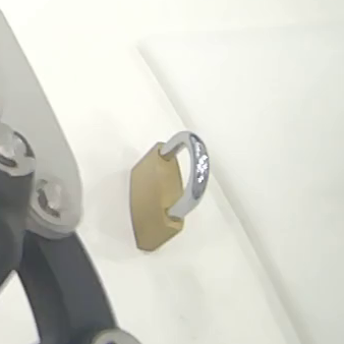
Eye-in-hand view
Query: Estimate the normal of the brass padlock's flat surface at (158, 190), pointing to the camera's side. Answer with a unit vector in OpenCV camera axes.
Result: [-0.88, -0.17, -0.44]
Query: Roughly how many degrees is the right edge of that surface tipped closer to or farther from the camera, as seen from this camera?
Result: closer to the camera by 64°
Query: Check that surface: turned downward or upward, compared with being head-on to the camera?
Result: upward
